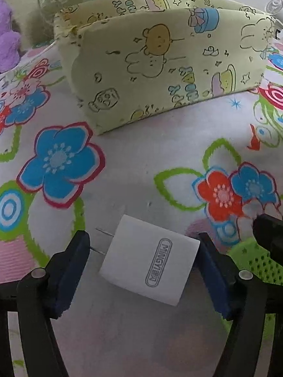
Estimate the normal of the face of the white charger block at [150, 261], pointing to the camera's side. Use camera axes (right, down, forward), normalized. (-0.09, -0.39, -0.92)
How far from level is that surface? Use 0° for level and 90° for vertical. 3°
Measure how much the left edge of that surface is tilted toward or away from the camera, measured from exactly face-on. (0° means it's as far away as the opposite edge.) away by 3°
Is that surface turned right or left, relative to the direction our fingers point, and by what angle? left by 8°
